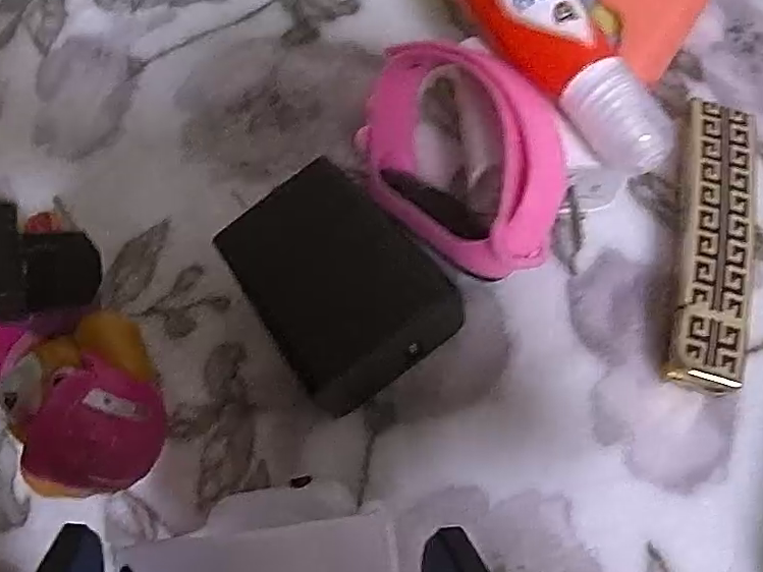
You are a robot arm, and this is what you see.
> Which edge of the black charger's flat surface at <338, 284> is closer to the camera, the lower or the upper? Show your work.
Normal (right, down, forward): [-0.17, -0.40, -0.90]
Result: Lower.
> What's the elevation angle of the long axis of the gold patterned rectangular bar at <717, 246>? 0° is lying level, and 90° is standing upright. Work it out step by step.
Ends: upper <717, 101>; lower <701, 391>
Axis, lower to upper (right, down, forward): [0.26, -0.92, 0.28]
Up: [-0.12, -0.32, -0.94]
Result: 0°.
